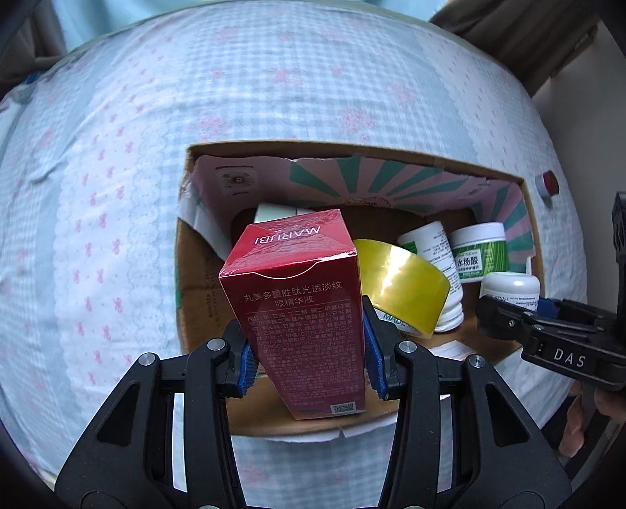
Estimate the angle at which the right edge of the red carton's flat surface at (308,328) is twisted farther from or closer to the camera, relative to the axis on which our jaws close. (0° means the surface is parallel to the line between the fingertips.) Farther from the camera by 2°
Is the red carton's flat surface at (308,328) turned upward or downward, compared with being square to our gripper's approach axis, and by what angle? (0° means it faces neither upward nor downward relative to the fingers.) Downward by 6°
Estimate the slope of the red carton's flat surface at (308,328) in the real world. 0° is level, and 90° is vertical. 33°
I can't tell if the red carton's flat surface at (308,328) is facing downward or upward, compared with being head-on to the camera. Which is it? Downward
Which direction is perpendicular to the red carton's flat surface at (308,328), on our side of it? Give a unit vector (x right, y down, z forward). x=0.04, y=0.43, z=-0.90
